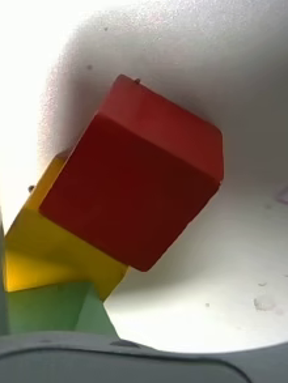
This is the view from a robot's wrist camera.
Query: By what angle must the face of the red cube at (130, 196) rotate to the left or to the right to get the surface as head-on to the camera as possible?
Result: Turn it right by 5°.
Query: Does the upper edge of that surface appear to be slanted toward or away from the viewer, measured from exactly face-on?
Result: Toward.
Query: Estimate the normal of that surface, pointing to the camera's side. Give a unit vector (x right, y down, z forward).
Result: (-0.05, 0.36, -0.93)
